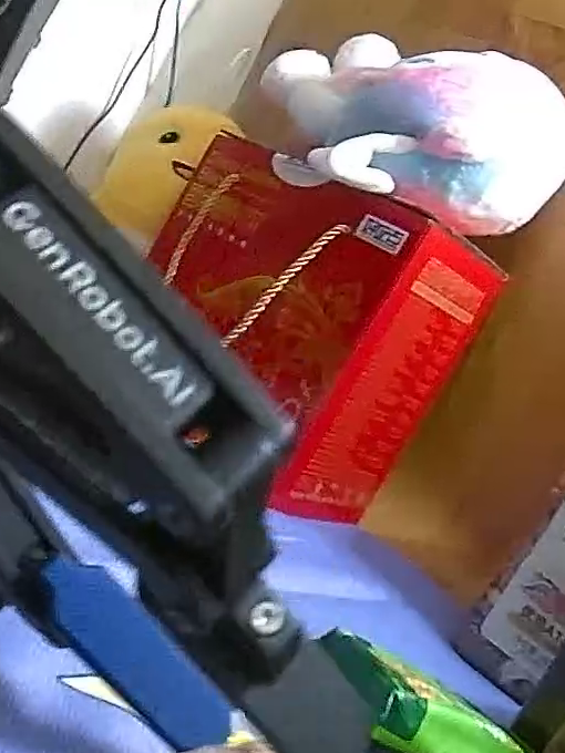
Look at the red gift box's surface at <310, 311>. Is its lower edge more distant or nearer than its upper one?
nearer
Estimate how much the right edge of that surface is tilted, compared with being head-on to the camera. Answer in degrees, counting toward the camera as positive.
37
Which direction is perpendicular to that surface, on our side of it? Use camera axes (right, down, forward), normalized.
(-0.60, -0.23, -0.76)
